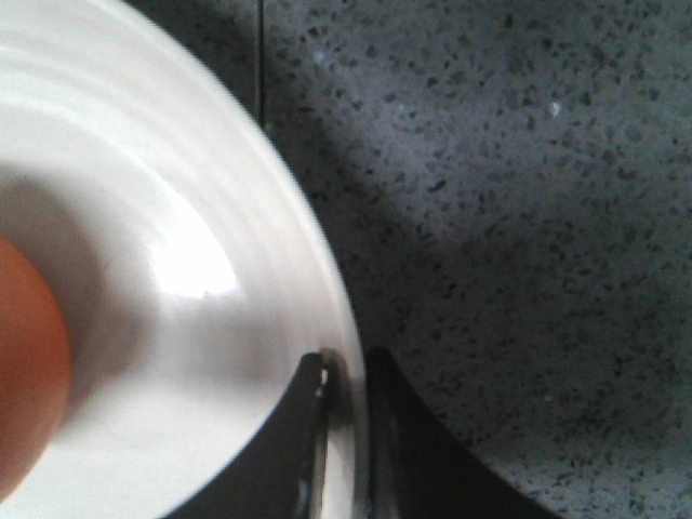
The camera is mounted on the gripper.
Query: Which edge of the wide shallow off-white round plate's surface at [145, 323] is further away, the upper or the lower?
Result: The lower edge.
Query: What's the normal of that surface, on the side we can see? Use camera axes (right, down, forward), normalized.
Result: [-0.07, 0.21, -0.97]
